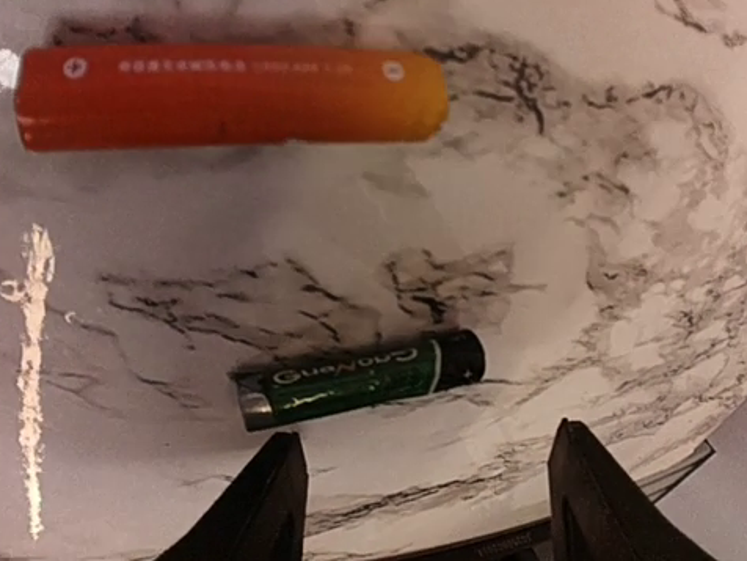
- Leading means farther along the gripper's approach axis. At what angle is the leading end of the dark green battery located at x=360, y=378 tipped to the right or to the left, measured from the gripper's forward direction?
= 68 degrees to the right
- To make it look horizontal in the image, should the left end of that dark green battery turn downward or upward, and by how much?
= turn it 12 degrees upward
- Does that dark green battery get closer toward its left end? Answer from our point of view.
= yes
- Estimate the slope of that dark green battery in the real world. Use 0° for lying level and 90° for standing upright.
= 1 degree
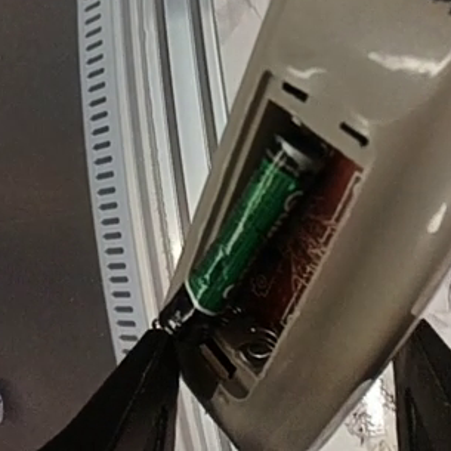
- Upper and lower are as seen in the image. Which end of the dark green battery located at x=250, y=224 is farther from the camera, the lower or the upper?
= the lower end
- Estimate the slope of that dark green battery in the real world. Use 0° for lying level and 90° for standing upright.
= 1 degree
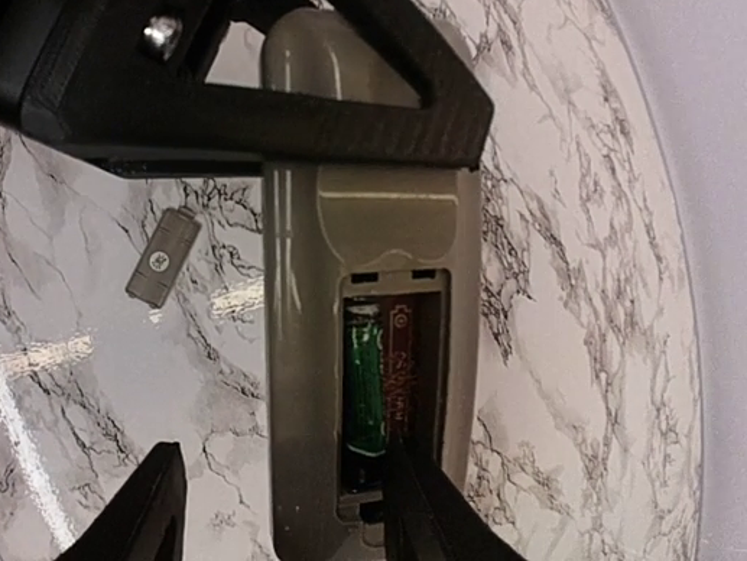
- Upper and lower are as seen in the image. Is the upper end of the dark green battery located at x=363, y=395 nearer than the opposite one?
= yes
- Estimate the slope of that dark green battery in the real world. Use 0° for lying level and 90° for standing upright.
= 7 degrees
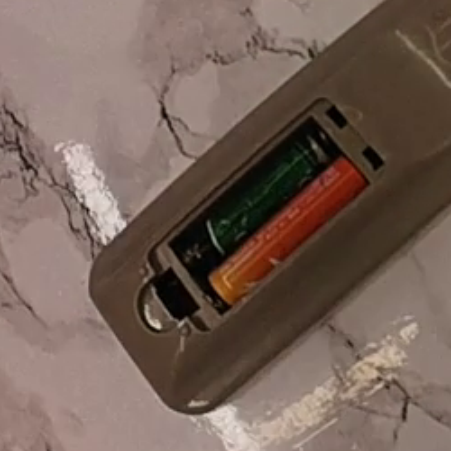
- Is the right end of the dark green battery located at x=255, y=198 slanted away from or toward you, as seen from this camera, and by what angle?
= 8 degrees toward me
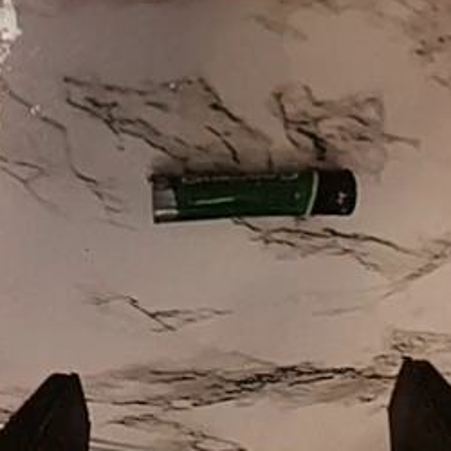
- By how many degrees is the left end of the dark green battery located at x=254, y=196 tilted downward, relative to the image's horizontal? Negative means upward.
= 1
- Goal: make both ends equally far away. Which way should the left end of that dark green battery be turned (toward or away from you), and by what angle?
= turn it 7 degrees away from me
